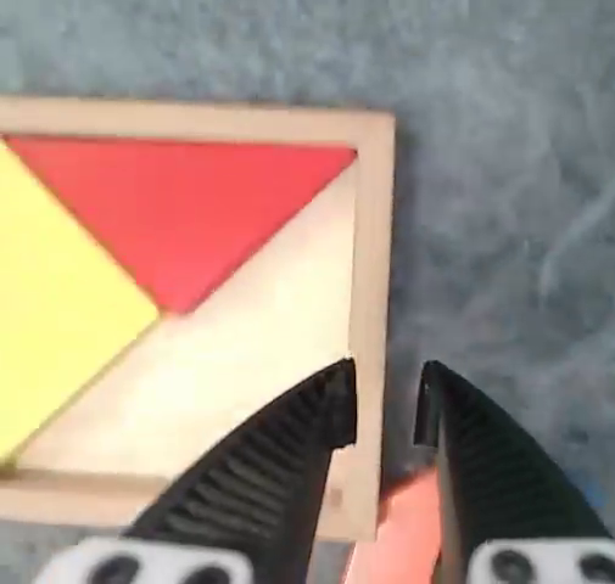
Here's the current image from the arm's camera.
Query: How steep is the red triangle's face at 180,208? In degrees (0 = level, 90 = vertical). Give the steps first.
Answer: Normal (right, down, forward): (-0.14, 0.08, -0.99)
Up: (-0.14, 0.07, -0.99)
Result: 1°
